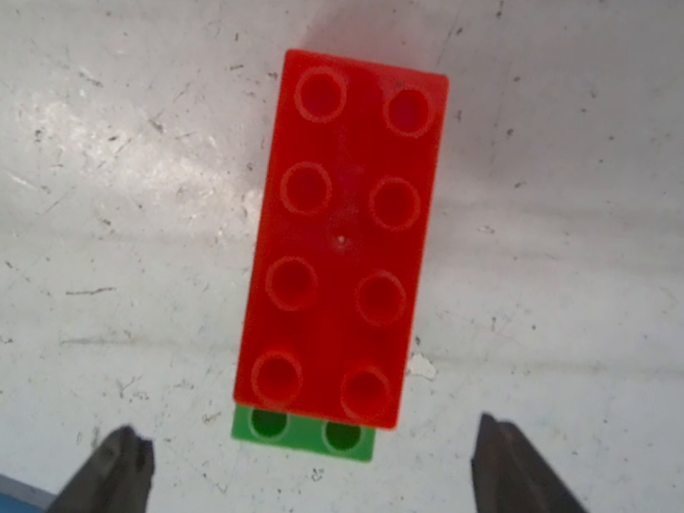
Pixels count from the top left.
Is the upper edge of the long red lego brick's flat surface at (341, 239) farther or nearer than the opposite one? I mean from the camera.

Nearer.

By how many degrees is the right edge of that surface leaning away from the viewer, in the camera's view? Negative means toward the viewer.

1

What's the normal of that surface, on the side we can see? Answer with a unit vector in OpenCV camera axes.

[0.02, 0.34, -0.94]

